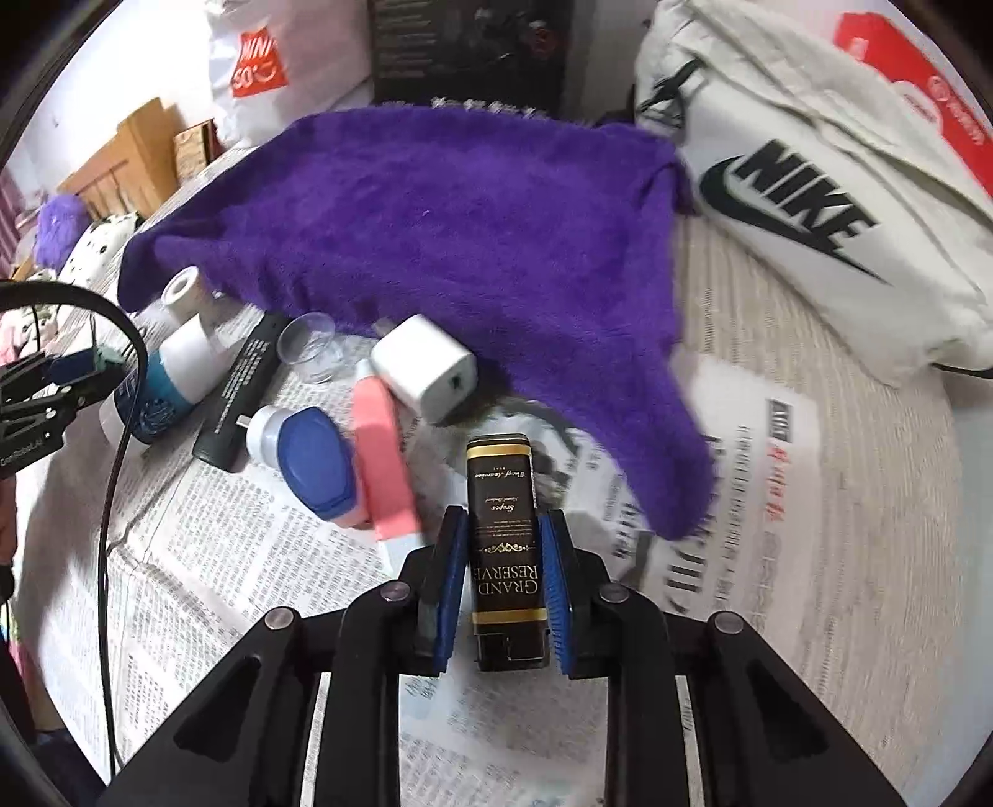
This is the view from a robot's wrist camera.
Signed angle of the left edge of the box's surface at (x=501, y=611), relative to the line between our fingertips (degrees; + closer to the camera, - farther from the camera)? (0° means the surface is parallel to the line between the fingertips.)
-1

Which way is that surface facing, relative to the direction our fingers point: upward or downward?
Up

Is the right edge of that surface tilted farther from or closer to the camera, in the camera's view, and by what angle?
1° closer

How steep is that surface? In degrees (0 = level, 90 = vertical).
7°

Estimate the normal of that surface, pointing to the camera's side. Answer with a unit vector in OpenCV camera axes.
x=-0.03, y=-0.37, z=-0.93

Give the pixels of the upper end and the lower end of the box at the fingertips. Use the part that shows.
(x=499, y=434) and (x=511, y=670)

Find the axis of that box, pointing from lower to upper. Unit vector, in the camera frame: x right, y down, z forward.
x=-0.04, y=-0.88, z=0.46

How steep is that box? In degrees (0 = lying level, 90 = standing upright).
1°

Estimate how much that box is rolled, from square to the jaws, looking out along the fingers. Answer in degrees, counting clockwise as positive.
-4

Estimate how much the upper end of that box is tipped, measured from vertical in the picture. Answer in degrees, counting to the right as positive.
-3

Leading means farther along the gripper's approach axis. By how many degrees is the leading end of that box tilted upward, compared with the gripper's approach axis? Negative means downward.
50

